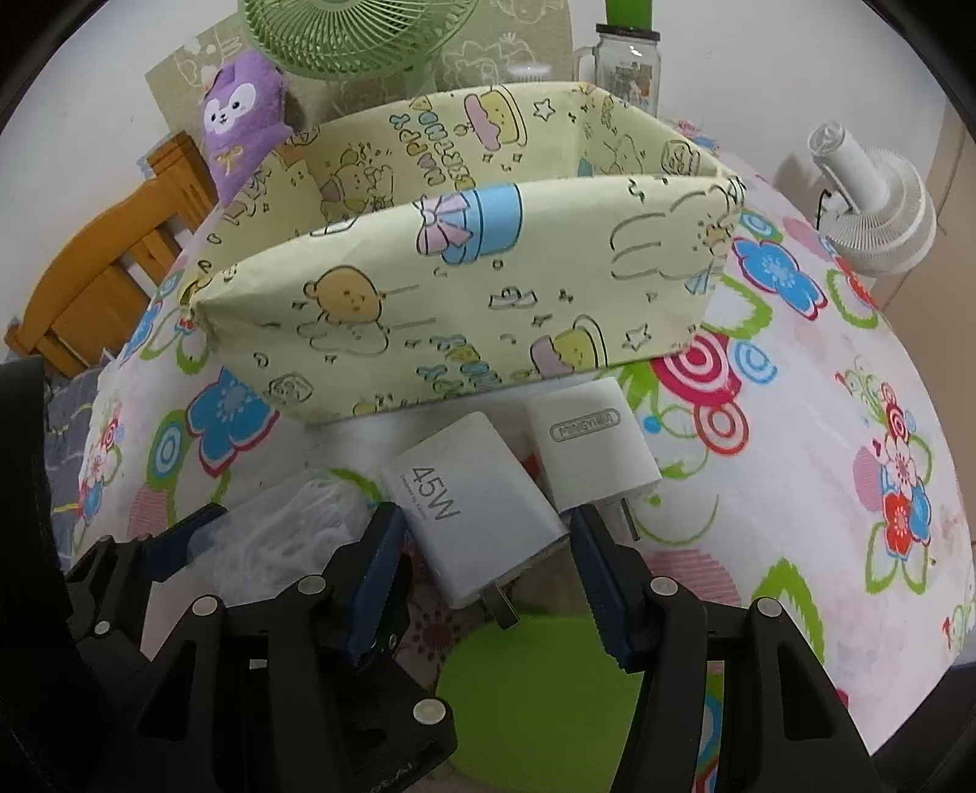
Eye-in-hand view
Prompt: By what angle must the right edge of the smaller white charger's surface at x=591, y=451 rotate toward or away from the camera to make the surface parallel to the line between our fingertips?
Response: Turn it 10° away from the camera

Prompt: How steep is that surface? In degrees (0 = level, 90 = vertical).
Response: 7°

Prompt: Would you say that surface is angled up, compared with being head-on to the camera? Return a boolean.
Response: True

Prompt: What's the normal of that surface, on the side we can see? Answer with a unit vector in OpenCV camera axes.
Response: (-0.16, -0.41, -0.90)

